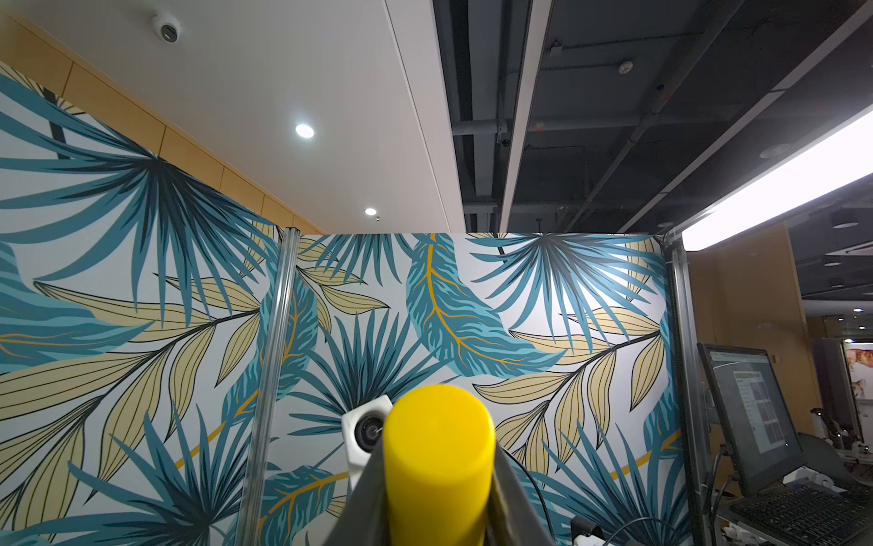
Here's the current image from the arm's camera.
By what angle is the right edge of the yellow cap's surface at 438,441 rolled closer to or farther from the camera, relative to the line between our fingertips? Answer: farther by 4°
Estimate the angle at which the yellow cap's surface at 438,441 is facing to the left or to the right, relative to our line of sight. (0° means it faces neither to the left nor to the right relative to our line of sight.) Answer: right by 5°
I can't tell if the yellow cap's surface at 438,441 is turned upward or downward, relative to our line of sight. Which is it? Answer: up
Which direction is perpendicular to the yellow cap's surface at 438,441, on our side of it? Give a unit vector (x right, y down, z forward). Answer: (0.06, -0.83, -0.55)
